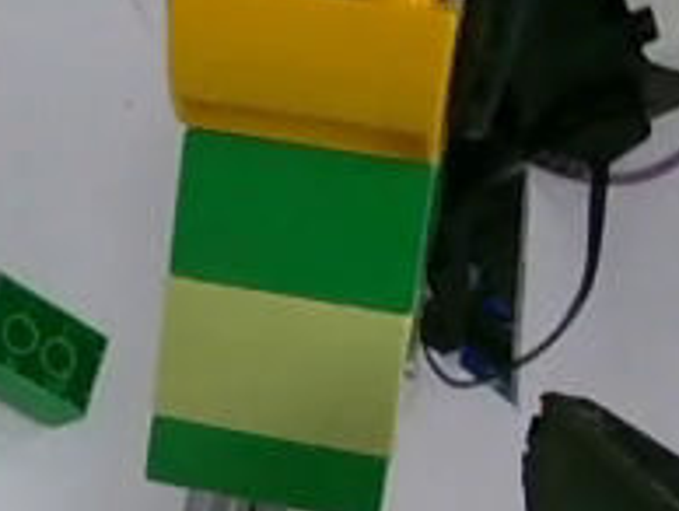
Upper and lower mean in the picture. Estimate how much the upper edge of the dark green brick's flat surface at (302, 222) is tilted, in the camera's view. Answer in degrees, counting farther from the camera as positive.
-21
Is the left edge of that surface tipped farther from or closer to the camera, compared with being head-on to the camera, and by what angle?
farther by 10 degrees
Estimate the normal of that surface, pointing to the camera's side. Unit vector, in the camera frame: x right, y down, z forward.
x=-0.14, y=0.37, z=-0.92
